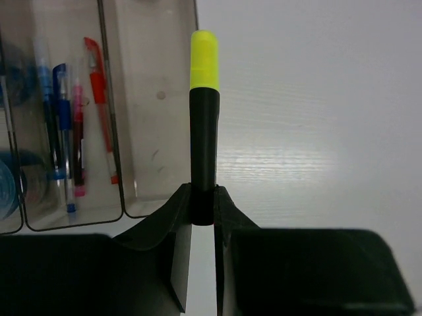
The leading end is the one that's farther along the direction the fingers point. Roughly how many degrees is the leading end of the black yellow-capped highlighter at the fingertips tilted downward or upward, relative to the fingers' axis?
Up by 42 degrees
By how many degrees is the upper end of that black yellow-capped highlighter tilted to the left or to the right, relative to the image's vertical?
Right by 2 degrees
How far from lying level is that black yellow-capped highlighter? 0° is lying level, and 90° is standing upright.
0 degrees
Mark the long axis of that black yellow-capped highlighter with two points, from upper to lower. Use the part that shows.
(206, 30) and (201, 224)
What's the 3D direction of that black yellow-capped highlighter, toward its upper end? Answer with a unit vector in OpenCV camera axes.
(0.03, -1.00, -0.03)
